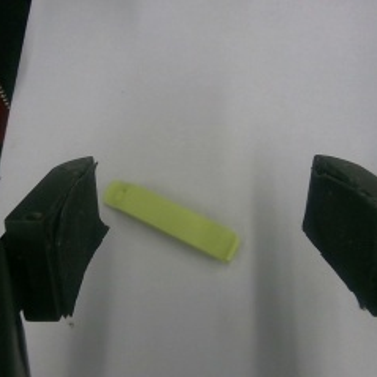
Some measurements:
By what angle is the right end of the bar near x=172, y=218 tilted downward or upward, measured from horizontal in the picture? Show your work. Ends: right x=236, y=251; left x=108, y=186
Result: Down by 27 degrees
